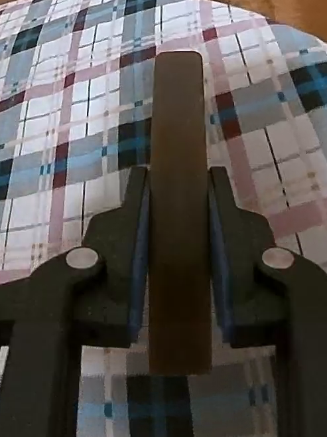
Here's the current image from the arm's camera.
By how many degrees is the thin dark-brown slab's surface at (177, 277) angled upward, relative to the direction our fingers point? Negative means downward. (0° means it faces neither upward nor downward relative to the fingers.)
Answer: 43
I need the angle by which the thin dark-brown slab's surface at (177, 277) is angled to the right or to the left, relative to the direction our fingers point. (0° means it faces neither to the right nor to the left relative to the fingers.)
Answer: 0°
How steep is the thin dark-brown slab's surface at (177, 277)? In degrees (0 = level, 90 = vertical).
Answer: 25°
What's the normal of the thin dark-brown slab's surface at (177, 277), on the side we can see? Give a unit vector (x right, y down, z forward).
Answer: [-0.02, -0.14, -0.99]
